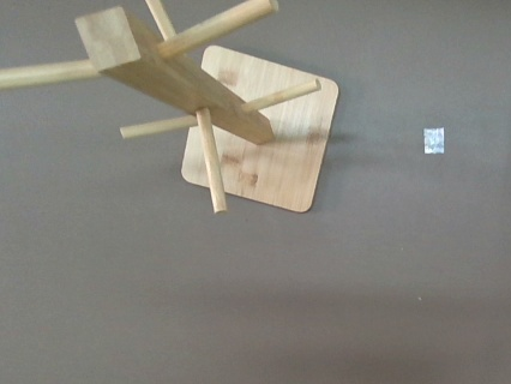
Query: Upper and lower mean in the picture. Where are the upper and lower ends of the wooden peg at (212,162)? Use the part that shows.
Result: (202,108) and (221,212)
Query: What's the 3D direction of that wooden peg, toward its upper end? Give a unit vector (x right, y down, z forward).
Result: [-0.15, -0.90, 0.40]
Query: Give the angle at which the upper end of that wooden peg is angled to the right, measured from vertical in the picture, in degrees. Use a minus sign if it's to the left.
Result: -10
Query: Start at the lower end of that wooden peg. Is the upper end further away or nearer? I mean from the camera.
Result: further away
